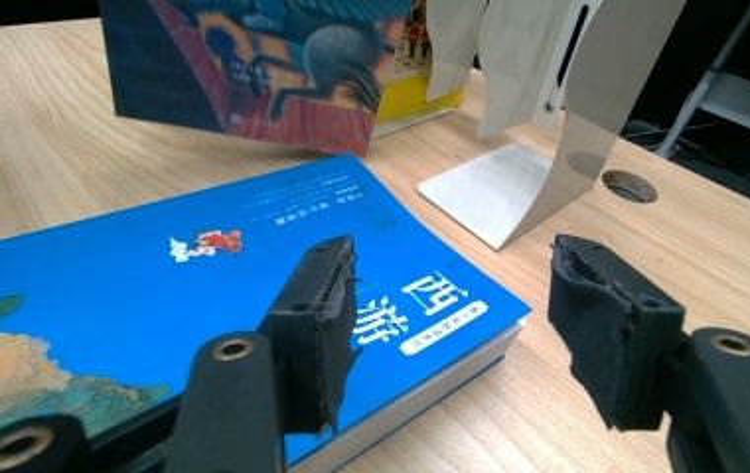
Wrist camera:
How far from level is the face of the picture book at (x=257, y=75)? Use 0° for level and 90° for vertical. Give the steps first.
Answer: Normal (right, down, forward): (0.25, 0.58, -0.78)
Up: (0.08, -0.72, -0.68)
Result: 82 deg.
